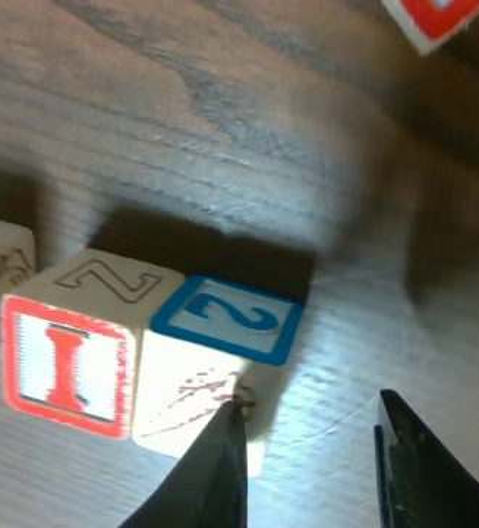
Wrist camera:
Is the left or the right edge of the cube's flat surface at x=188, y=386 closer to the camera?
The right edge
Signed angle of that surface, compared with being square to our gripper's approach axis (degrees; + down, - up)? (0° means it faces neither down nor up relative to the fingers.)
-5
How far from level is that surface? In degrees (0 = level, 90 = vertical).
1°
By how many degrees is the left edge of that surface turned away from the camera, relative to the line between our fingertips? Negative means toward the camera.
8
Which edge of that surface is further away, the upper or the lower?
The lower edge
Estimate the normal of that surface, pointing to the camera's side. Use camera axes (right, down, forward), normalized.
[-0.26, 0.33, -0.91]
